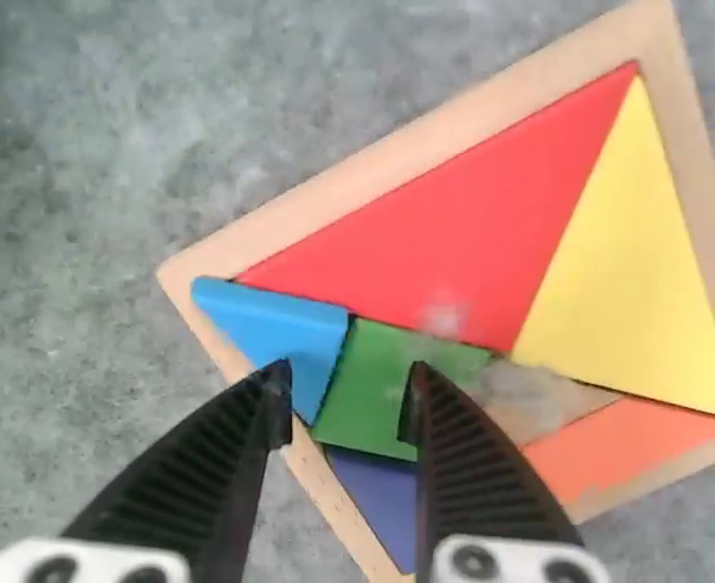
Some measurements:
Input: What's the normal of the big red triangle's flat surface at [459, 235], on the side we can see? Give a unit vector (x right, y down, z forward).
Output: (0.07, 0.36, -0.93)
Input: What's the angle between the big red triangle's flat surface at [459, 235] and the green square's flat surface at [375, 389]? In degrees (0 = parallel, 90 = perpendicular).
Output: 3 degrees.
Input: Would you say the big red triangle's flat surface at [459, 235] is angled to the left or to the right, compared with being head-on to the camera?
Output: To the right.
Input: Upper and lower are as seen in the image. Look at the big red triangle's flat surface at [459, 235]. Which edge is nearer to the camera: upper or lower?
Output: The upper edge.
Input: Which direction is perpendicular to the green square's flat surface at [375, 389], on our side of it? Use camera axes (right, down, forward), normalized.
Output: (0.07, 0.31, -0.95)
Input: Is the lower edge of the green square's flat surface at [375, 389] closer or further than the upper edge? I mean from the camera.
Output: Further.
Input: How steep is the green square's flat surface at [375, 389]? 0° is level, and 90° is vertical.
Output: 2 degrees.
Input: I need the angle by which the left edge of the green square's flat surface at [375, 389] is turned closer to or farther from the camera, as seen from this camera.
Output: Closer to the camera by 6 degrees.
